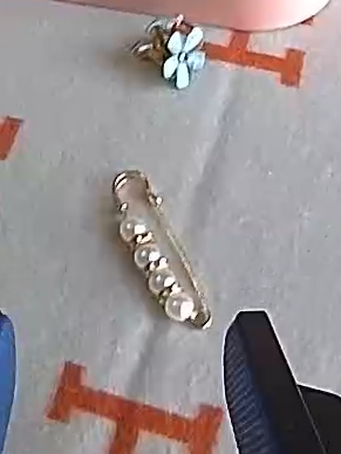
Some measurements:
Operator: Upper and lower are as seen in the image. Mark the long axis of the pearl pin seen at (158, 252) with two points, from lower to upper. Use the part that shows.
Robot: (195, 333) and (121, 172)
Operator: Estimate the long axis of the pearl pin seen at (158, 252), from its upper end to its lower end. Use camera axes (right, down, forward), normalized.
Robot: (0.38, 0.80, -0.47)
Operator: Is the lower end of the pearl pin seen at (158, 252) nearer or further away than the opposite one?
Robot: Nearer
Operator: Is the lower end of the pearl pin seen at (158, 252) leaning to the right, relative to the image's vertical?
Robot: Yes
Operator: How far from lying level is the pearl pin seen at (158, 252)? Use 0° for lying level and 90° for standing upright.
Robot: 2 degrees
